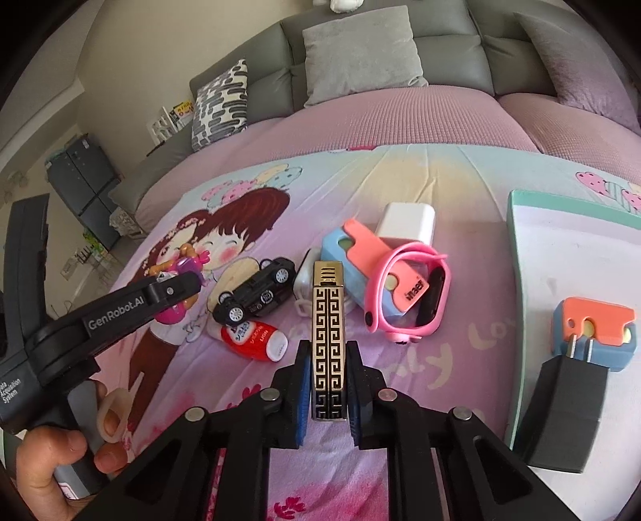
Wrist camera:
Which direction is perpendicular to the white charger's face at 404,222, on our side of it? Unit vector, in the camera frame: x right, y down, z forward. x=-0.33, y=-0.66, z=-0.68
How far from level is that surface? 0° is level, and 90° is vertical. 1 deg.
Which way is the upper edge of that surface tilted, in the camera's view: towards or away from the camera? Away.
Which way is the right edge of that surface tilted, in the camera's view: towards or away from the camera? Towards.
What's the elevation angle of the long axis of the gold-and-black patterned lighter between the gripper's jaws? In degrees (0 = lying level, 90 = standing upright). 9 deg.
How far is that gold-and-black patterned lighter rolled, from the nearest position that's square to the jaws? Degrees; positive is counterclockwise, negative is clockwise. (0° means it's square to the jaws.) 2
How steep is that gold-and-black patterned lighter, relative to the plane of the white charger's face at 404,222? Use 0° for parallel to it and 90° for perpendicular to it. 10 deg.
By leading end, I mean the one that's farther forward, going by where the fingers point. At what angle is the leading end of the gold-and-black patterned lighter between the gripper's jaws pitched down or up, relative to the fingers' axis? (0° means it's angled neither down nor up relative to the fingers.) 47 deg up.
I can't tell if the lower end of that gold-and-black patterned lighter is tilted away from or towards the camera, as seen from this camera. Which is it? Towards.
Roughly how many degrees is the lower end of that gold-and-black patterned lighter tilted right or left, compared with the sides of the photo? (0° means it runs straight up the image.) 1 deg right.
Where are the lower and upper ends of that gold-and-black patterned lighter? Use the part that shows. 330,420 and 326,260
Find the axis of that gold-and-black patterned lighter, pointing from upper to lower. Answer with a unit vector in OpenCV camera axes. x=0.01, y=0.83, z=-0.55
